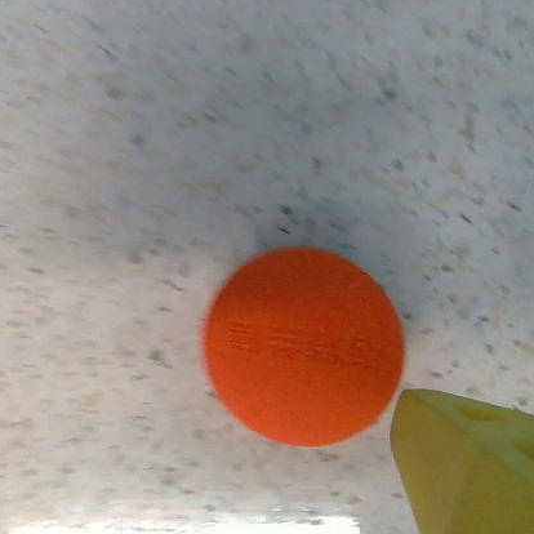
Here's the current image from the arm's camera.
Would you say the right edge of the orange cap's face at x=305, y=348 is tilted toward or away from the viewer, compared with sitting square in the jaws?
toward
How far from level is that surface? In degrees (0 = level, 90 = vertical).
1 deg
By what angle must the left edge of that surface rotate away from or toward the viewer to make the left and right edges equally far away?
0 deg
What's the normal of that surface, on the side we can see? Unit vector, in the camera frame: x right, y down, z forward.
(-0.06, 0.02, -1.00)
